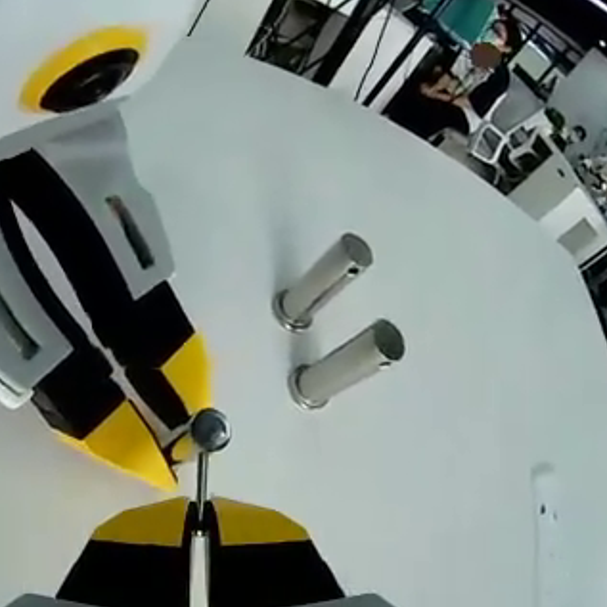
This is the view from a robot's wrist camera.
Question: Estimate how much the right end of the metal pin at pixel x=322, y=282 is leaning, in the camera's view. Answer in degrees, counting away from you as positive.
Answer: -41

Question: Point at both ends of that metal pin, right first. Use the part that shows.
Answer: x=364, y=242 and x=279, y=323

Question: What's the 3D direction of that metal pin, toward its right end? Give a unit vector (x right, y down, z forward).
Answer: x=0.53, y=-0.48, z=-0.70

